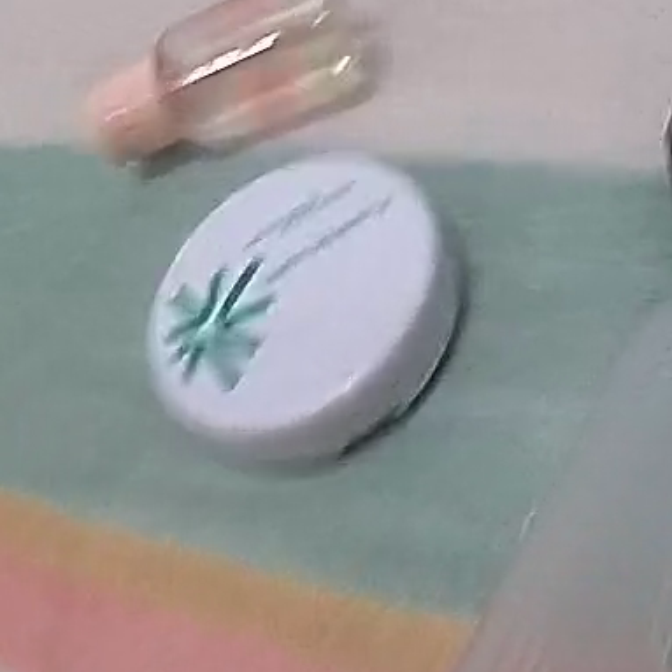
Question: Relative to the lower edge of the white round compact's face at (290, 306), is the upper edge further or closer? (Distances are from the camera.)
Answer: further

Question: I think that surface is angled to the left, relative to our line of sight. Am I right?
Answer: yes

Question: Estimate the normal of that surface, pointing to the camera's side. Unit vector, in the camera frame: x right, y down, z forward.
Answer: x=-0.41, y=-0.48, z=-0.78

